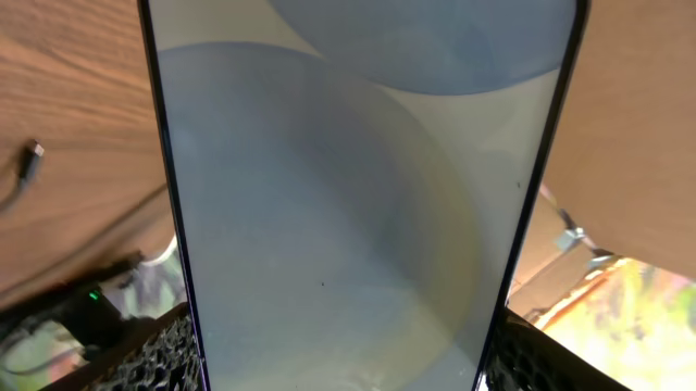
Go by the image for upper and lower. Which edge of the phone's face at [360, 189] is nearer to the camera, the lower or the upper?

Upper.

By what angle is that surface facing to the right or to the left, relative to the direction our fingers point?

2° left.

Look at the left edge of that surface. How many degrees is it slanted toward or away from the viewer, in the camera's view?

0°.

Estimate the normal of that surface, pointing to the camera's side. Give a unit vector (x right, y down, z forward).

x=-0.04, y=0.37, z=-0.93

